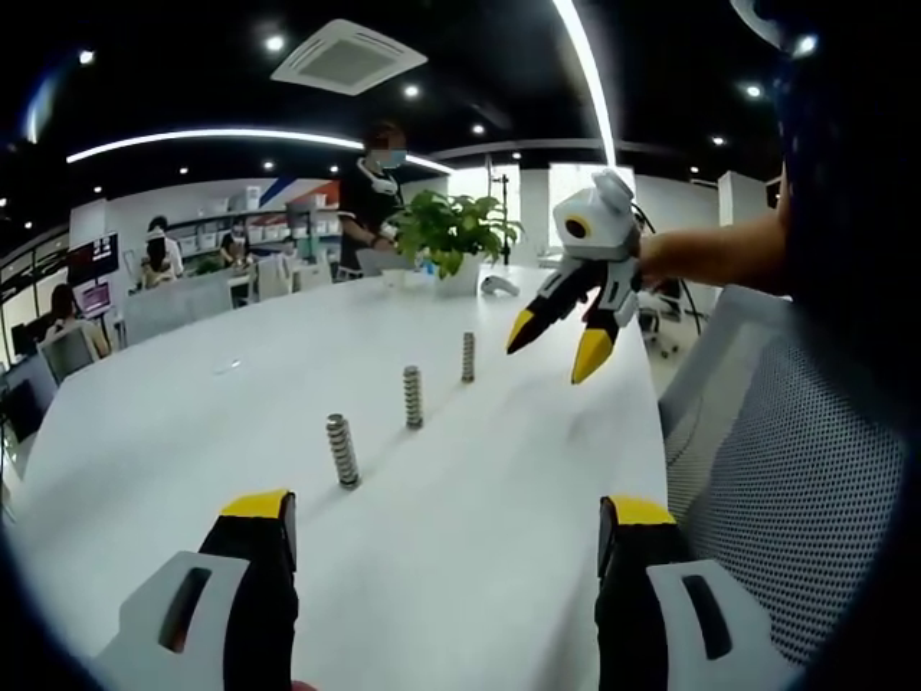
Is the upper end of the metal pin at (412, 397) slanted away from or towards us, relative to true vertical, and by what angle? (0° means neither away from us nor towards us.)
towards by 1°

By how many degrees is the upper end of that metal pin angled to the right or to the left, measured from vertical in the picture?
left by 3°

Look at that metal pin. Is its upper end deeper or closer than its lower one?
closer

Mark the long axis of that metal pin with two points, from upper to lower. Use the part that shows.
(411, 366) and (415, 428)

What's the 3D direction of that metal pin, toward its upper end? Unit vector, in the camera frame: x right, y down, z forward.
x=0.02, y=-0.94, z=-0.35

